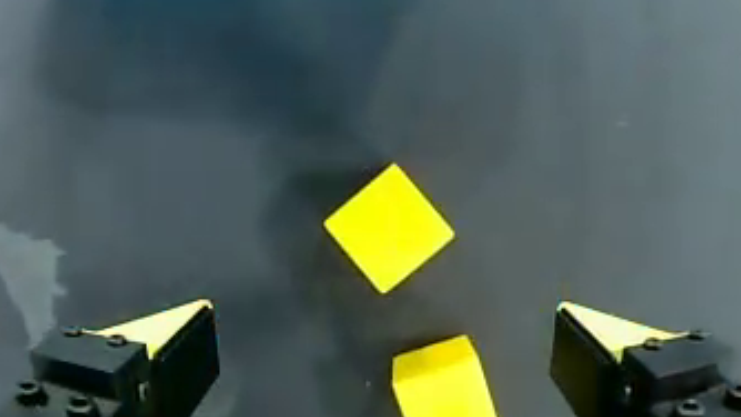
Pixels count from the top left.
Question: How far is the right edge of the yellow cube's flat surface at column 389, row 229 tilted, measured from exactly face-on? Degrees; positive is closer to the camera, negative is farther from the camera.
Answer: 2

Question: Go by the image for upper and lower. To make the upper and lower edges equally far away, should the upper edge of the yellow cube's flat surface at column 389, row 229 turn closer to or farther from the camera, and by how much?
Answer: turn it 3 degrees farther from the camera

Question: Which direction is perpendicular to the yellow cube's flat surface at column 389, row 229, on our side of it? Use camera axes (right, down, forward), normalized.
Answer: [-0.07, 0.00, -1.00]

